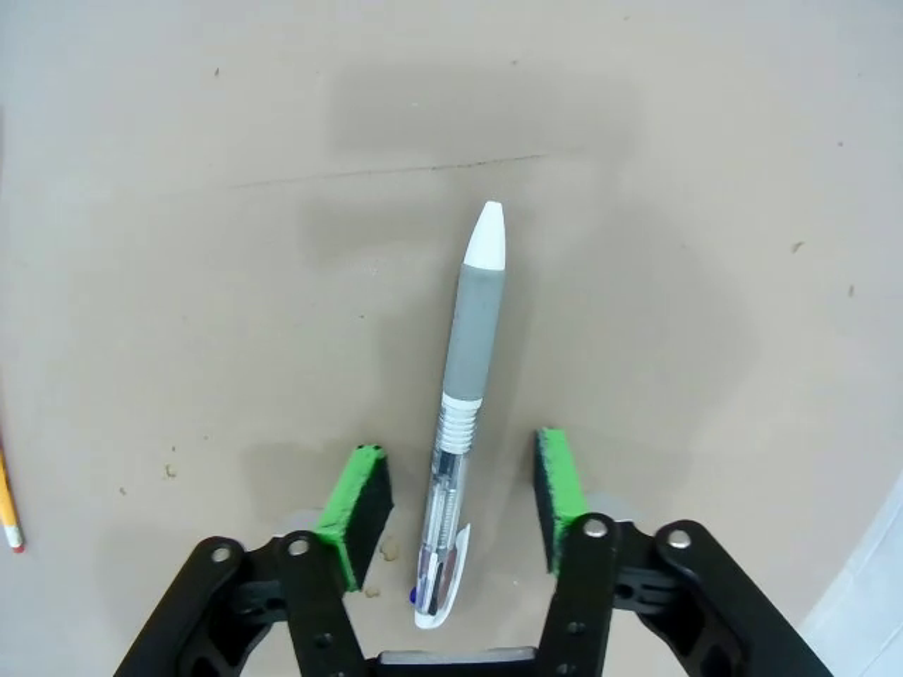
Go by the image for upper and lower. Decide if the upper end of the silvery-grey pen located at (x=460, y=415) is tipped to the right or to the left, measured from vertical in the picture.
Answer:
right
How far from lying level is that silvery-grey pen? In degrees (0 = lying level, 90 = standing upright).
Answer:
1 degree
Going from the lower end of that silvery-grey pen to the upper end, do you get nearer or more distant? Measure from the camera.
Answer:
nearer
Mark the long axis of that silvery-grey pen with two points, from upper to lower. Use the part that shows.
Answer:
(x=489, y=201) and (x=428, y=629)
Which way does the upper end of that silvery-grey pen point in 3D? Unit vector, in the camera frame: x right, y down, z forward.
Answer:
x=0.12, y=-0.94, z=-0.32
